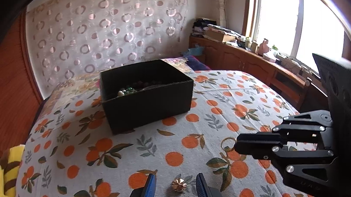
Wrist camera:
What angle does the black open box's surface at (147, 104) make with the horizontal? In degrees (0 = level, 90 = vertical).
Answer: 89 degrees
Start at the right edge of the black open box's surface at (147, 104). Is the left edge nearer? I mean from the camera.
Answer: yes
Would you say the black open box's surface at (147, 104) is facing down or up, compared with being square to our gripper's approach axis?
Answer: down
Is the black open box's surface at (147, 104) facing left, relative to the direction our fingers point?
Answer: no
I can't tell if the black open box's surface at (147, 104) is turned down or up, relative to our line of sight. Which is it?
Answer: down
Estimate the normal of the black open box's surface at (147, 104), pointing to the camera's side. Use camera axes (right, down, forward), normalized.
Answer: [0.45, 0.50, -0.74]
